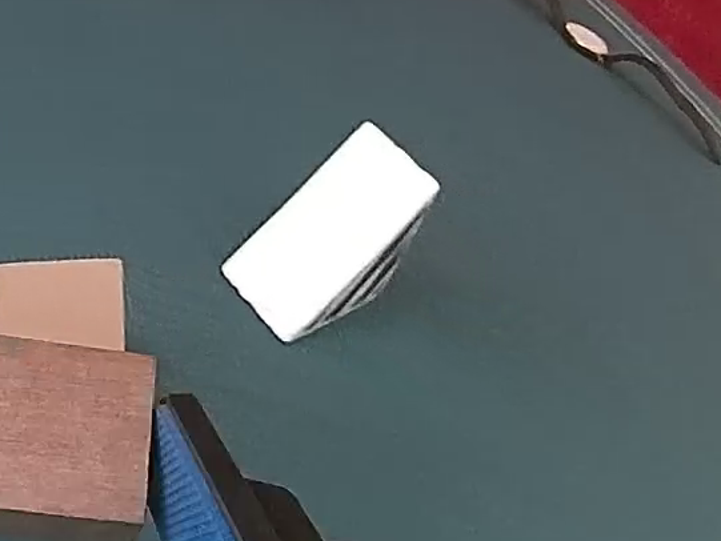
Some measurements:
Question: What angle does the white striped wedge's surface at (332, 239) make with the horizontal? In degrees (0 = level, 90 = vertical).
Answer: 45 degrees

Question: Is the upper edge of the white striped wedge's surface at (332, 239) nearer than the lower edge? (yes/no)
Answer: No

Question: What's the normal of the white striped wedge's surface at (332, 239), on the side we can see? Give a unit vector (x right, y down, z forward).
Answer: [-0.12, -0.25, -0.96]

